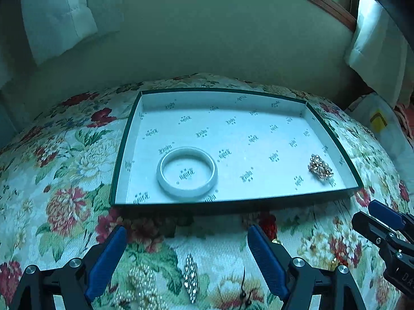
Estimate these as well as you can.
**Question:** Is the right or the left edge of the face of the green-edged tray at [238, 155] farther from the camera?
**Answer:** right

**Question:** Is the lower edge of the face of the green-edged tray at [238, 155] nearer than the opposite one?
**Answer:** yes

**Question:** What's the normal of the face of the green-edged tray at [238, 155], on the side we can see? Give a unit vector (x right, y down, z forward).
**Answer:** x=0.10, y=-0.67, z=-0.73

